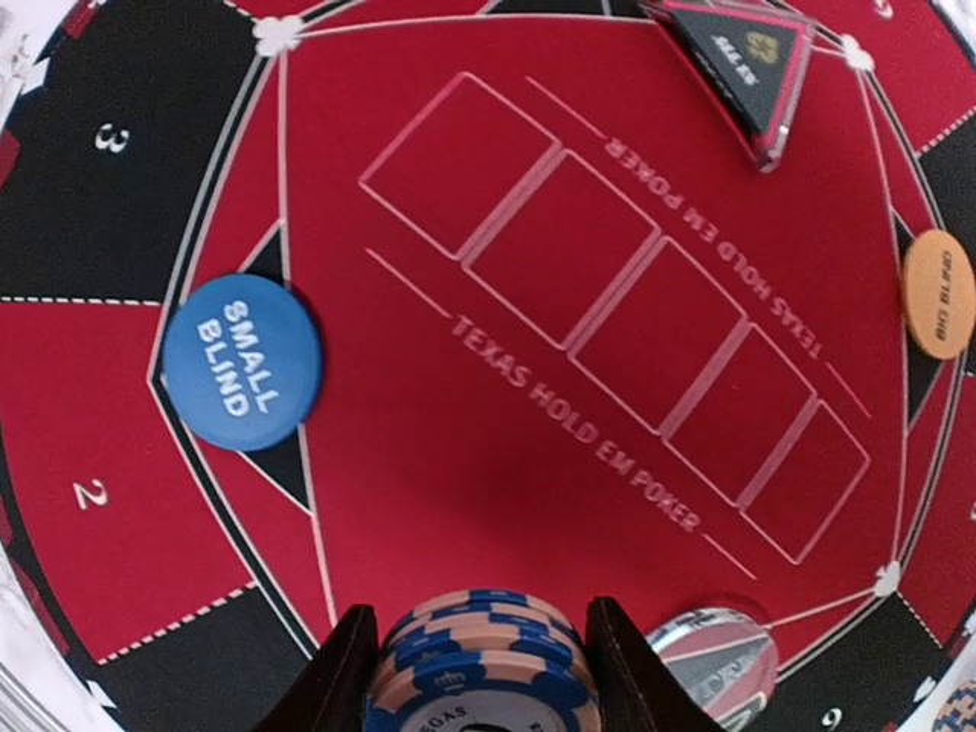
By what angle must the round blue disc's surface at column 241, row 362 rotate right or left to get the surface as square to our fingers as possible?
Turn it 2 degrees left
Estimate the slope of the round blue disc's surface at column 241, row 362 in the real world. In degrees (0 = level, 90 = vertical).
1 degree
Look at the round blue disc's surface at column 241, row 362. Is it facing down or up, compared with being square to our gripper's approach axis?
Up
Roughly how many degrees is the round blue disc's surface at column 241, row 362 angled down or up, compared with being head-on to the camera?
2 degrees down
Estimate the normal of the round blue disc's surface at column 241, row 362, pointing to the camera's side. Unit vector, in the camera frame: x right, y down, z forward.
[0.06, 0.04, -1.00]
